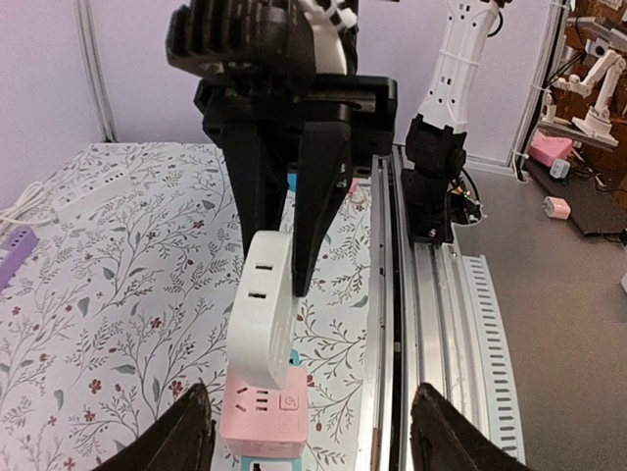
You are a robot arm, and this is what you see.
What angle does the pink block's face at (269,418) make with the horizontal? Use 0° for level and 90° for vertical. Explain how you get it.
Normal (right, down, forward): x=0.05, y=-0.74, z=-0.67
Up: x=0.03, y=-0.75, z=-0.66
Result: 1 degree

